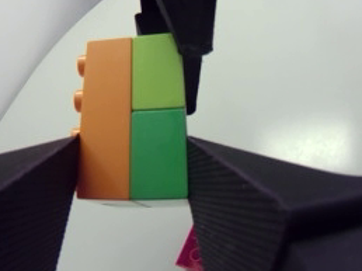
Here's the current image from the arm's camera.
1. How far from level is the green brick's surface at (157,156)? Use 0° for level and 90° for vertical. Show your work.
Normal (right, down, forward): [-0.06, -0.29, -0.96]
Up: [-0.43, -0.56, -0.71]
Result: 30 deg
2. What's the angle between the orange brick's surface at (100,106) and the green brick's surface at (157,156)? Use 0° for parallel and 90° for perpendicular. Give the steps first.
Normal (right, down, forward): [0.02, -0.20, -0.98]
Other normal: [-0.06, -0.29, -0.96]
Result: 7 deg
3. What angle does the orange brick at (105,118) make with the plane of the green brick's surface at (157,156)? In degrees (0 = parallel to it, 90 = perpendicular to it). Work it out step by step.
Ends: upper (108,37); lower (103,198)
Axis, lower to upper (right, down, forward): [-0.05, -0.98, 0.21]
Other normal: [-0.06, -0.29, -0.96]
Result: 5 deg
